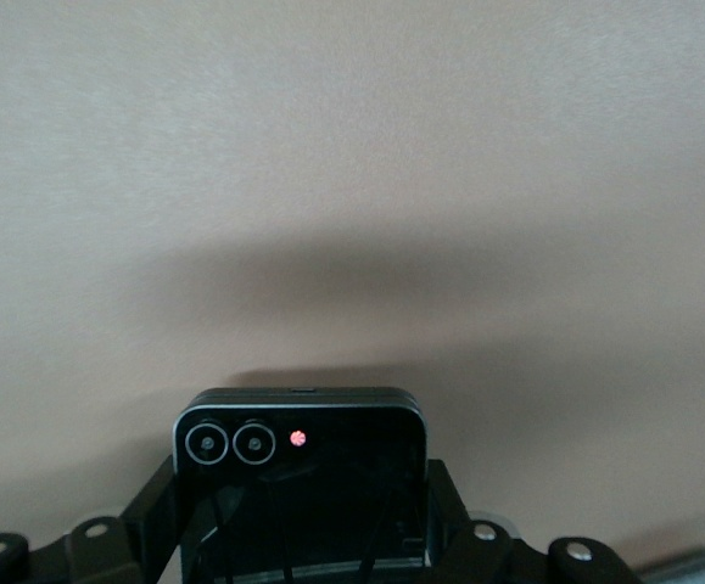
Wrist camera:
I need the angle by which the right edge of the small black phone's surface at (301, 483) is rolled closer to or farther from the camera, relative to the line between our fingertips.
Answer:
farther from the camera by 1°
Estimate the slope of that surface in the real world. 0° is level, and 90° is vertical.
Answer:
10°
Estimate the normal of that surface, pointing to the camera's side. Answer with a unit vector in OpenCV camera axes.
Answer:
x=0.06, y=0.03, z=-1.00
